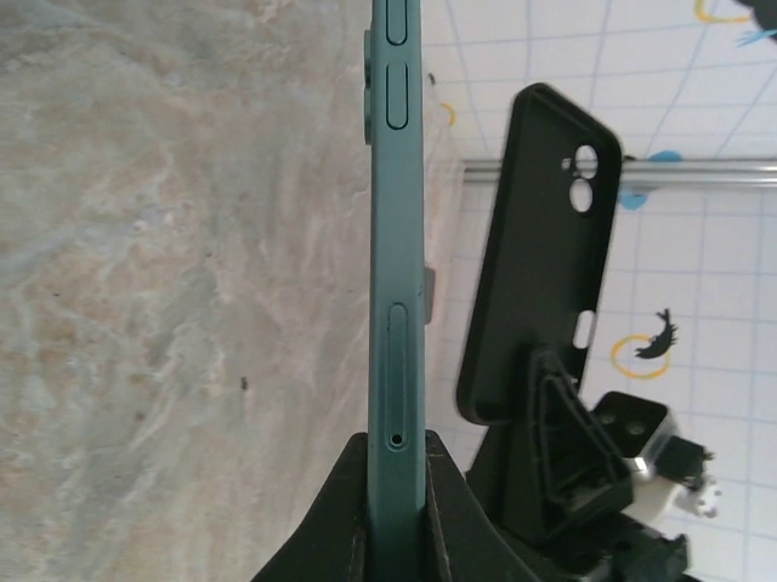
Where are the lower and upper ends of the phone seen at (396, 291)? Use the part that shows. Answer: (395, 581) and (397, 0)
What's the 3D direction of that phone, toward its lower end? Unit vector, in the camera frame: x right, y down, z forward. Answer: (-0.01, 0.99, -0.13)
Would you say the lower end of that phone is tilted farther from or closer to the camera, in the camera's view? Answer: closer
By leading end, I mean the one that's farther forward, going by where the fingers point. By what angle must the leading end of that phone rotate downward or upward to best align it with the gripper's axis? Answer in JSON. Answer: {"turn": "down", "degrees": 56}
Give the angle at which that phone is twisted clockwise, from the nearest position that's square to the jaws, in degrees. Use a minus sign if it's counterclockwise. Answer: 1
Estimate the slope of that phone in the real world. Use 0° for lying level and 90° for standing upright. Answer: 7°
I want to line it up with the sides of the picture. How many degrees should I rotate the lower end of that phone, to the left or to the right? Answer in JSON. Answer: {"turn": "none", "degrees": 0}
